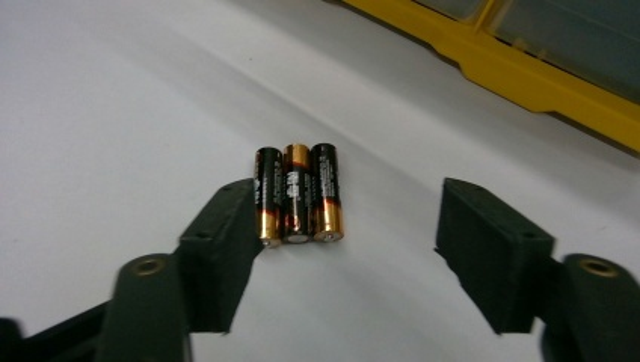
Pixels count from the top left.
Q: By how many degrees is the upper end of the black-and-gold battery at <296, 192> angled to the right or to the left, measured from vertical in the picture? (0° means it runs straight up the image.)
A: 1° to the left
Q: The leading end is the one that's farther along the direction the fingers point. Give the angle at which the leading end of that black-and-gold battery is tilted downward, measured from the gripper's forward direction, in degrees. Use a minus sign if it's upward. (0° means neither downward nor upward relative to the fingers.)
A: -44
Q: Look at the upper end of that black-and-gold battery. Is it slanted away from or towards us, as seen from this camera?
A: Away from us
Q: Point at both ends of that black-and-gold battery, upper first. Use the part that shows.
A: <296, 144> and <297, 242>
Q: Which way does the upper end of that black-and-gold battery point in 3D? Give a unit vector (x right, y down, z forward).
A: x=-0.05, y=-0.88, z=0.47
